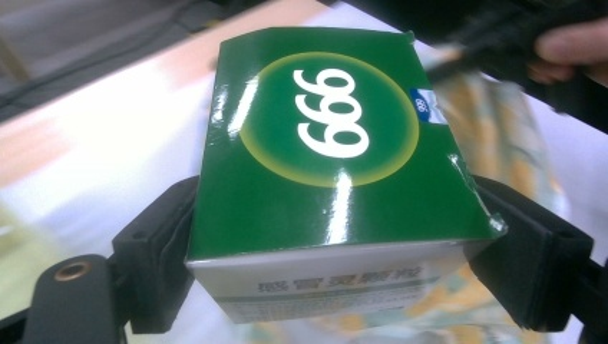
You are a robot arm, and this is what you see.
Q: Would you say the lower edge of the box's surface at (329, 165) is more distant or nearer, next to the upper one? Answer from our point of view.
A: Nearer
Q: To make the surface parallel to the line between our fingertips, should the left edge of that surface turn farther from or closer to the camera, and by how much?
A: Turn it farther from the camera by 3°
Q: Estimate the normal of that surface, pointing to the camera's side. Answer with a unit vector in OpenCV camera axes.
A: x=0.05, y=-0.48, z=-0.88
